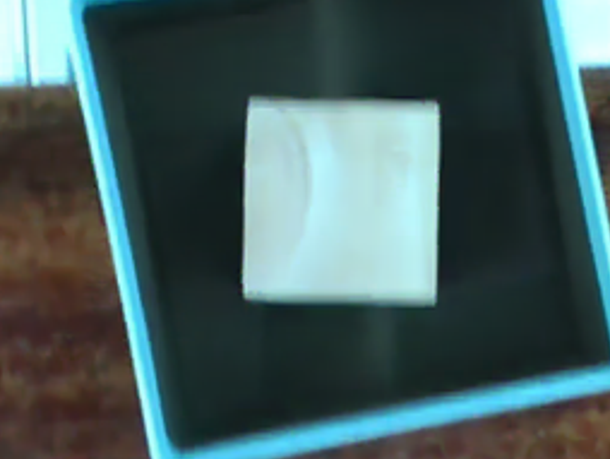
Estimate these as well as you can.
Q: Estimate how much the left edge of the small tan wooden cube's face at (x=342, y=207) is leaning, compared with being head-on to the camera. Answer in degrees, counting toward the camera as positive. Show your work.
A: Normal (right, down, forward): [-0.05, -0.02, -1.00]
Result: -1
